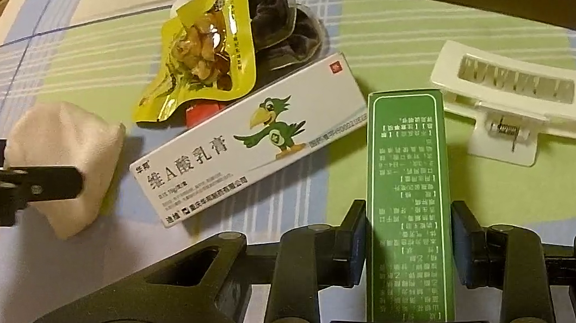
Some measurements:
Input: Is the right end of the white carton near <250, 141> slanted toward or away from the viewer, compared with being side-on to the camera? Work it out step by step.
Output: Ends: right <358, 83>; left <146, 202>
Axis, left to right (right, down, forward): x=0.87, y=-0.48, z=-0.12
Result: toward the viewer
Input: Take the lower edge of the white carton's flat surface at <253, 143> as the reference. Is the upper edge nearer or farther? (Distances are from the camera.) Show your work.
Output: Normal (right, down, forward): x=-0.01, y=0.25, z=-0.97
Result: nearer
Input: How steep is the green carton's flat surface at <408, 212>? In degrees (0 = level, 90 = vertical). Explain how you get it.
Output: Normal (right, down, forward): x=-0.32, y=-0.36, z=-0.88
Up: x=-0.32, y=-0.36, z=-0.88
Result: 0°
